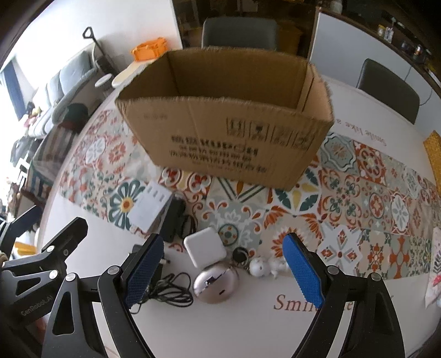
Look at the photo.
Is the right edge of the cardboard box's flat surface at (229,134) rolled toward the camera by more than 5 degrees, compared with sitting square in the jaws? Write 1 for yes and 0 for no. 1
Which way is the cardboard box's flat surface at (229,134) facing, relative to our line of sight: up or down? Down.
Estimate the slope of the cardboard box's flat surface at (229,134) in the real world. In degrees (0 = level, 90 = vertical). 90 degrees.
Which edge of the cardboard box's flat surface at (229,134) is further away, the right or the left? The left edge.
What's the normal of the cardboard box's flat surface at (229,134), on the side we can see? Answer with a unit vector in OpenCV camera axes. (-0.26, 0.87, -0.41)
